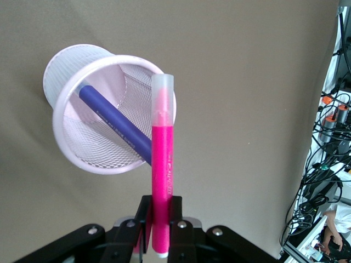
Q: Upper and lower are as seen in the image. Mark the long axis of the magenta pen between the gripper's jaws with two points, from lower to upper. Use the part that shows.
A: (x=161, y=257) and (x=163, y=74)
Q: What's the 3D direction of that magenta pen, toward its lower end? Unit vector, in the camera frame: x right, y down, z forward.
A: [-0.02, 1.00, 0.08]
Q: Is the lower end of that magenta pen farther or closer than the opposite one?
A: farther
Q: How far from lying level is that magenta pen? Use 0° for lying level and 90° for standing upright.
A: 20°
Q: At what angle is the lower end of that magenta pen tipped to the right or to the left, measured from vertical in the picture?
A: to the left by 1°
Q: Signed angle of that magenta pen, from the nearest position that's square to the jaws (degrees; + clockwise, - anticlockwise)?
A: 2
